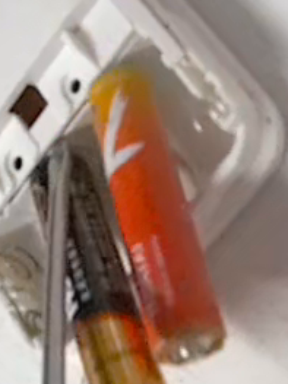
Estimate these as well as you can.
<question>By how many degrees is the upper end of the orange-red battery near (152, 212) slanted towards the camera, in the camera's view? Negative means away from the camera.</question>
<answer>-23</answer>
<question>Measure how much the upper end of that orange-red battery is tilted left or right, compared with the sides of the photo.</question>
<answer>Left by 16 degrees</answer>
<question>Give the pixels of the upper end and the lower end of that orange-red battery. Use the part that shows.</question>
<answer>(111, 69) and (195, 359)</answer>
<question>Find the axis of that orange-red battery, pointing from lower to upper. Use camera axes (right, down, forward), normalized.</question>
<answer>x=-0.27, y=-0.87, z=0.40</answer>
